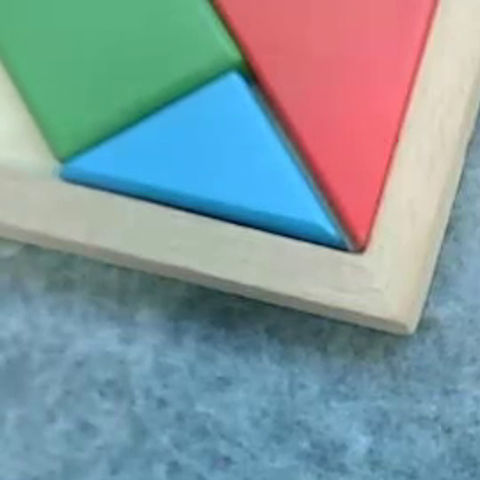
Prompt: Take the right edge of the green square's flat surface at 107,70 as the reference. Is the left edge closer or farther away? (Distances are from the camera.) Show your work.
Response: Normal (right, down, forward): (-0.33, -0.29, -0.90)
Result: farther away

